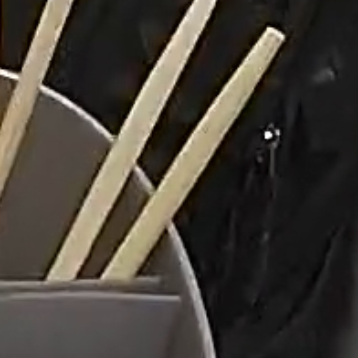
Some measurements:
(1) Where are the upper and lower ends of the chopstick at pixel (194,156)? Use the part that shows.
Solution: (277,29) and (112,285)
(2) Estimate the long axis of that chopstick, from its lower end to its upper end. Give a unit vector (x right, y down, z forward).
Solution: (0.52, -0.82, -0.23)
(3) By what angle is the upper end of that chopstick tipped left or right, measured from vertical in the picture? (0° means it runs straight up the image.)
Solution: 33 degrees right
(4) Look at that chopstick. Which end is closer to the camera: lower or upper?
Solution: The upper end
